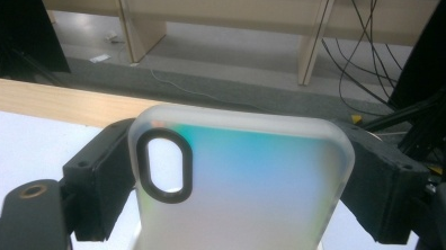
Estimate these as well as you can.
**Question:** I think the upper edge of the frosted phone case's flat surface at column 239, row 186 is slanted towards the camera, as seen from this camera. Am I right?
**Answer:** yes

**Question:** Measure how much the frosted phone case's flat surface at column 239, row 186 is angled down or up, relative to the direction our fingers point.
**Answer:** down by 8 degrees

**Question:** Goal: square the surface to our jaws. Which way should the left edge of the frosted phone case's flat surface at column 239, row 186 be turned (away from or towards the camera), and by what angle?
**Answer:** turn it towards the camera by 6 degrees

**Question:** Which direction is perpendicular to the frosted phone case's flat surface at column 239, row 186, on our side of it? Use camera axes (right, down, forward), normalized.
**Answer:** x=-0.04, y=0.47, z=-0.88

